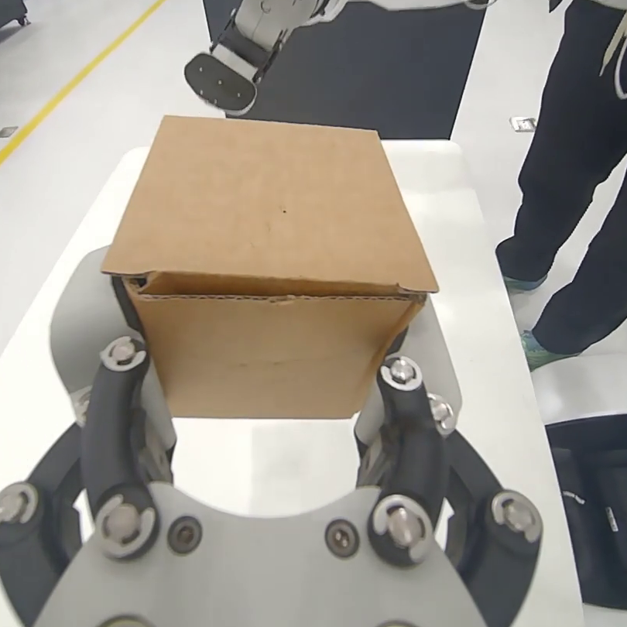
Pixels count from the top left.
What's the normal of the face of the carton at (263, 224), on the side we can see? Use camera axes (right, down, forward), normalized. [0.16, -0.58, -0.80]
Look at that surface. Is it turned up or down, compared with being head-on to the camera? up
